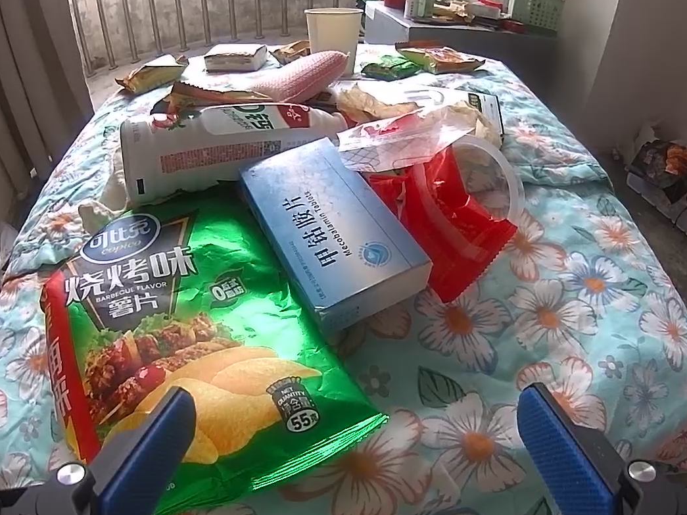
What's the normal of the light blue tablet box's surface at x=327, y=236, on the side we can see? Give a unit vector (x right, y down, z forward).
x=-0.02, y=-0.61, z=-0.79

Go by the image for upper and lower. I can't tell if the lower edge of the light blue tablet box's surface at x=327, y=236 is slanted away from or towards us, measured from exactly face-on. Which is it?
towards

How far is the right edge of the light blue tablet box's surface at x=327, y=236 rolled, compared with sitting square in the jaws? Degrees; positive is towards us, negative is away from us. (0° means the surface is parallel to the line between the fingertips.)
0

